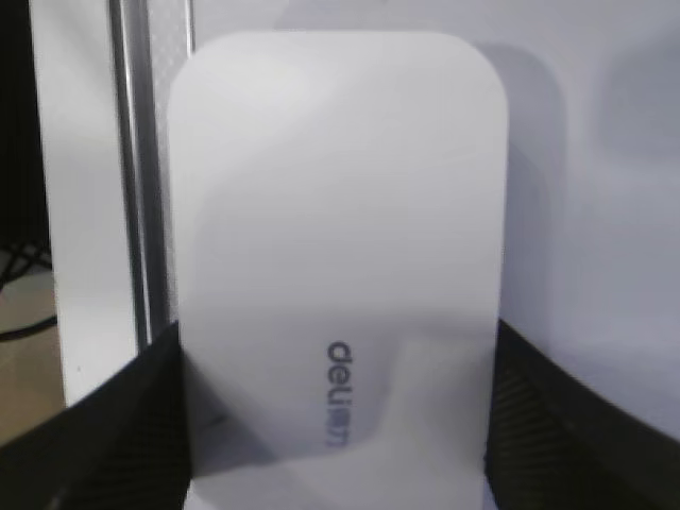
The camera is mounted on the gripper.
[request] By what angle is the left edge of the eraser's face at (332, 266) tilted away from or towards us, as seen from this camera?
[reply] 1 deg away
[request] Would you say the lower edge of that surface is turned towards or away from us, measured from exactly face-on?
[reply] Away
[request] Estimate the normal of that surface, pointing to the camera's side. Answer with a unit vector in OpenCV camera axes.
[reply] x=0.00, y=0.26, z=-0.97
